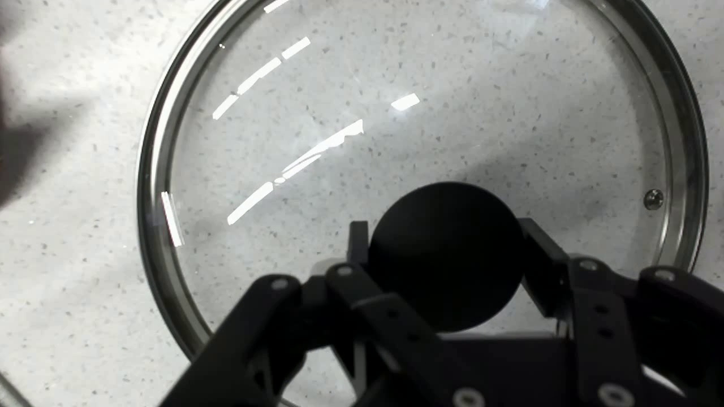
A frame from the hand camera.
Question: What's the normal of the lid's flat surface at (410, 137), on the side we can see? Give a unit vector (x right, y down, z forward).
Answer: [0.04, 0.27, -0.96]

